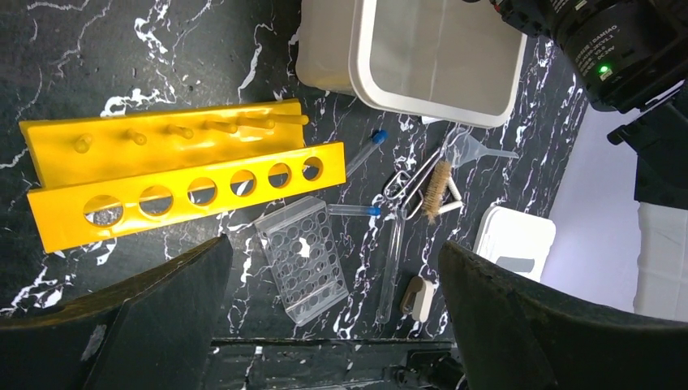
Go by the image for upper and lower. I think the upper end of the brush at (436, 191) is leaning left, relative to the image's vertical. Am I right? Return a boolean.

false

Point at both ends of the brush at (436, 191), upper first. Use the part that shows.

(445, 160) and (426, 222)

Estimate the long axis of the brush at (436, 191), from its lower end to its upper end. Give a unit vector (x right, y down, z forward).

[0.31, -0.95, 0.07]

